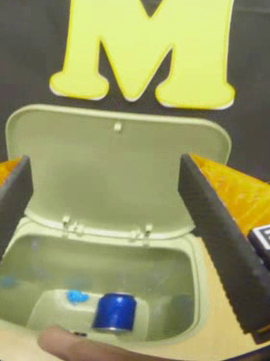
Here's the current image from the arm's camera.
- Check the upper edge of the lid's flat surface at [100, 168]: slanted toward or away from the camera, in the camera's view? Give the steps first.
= Normal (right, down, forward): [-0.03, 0.70, -0.72]
Result: toward
